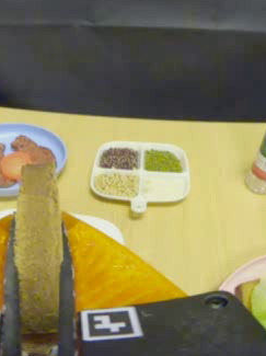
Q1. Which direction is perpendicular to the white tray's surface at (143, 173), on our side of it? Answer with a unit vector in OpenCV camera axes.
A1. [0.13, -0.72, -0.68]

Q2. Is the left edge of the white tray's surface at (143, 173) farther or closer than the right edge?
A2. Closer.

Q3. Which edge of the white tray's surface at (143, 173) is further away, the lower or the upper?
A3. The upper edge.

